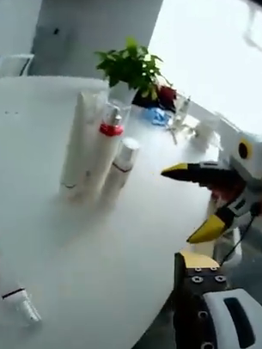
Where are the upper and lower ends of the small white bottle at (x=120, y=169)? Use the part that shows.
(x=133, y=138) and (x=106, y=200)
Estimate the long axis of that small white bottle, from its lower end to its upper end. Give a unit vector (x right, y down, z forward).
(0.39, -0.80, -0.46)
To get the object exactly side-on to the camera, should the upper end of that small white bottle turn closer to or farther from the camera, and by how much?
Turn it 28 degrees farther from the camera.
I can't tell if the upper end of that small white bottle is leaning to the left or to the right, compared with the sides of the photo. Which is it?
To the right.
